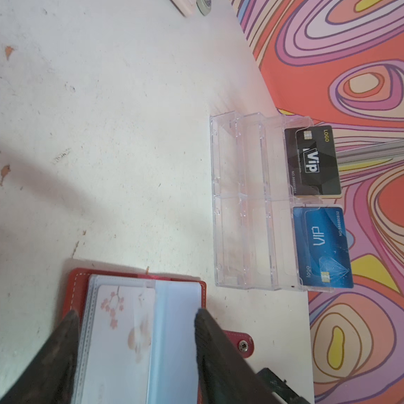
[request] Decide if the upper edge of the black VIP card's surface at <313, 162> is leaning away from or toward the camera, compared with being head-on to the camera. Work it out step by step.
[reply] Normal (right, down, forward): (-0.04, -0.16, -0.99)
Result: Away from the camera
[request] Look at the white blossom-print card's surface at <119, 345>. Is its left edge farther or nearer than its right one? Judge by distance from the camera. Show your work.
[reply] Normal (right, down, forward): (0.87, -0.09, -0.48)
Result: Nearer
